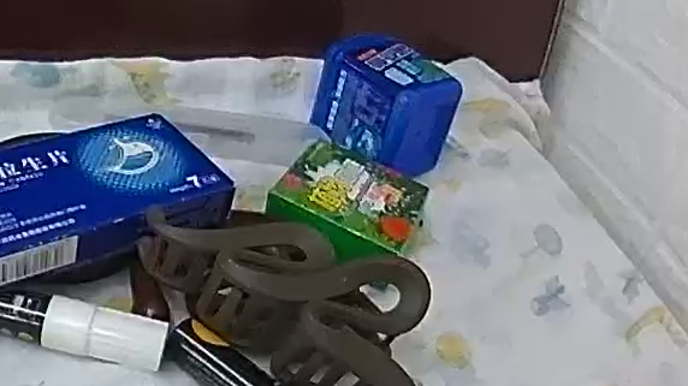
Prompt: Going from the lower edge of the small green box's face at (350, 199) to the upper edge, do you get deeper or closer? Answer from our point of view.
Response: Deeper.

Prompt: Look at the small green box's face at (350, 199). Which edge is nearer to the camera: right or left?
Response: The left edge.

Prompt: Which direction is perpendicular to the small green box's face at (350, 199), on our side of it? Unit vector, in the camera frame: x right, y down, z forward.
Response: [0.28, -0.79, -0.54]

